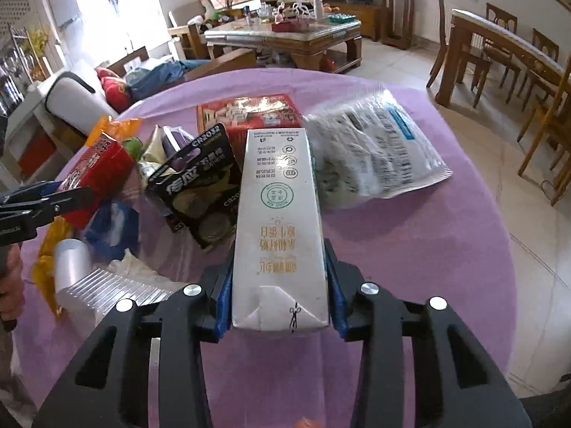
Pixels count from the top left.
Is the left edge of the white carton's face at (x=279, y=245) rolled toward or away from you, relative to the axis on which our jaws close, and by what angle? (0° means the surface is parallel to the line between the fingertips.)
3 degrees away from me
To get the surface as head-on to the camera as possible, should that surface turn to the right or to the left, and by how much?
turn it 4 degrees to the right
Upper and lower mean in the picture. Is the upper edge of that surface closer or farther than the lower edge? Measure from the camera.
farther
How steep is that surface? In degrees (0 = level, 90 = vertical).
5 degrees
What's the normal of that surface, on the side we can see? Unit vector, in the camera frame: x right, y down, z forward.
x=-0.04, y=-0.51, z=-0.86
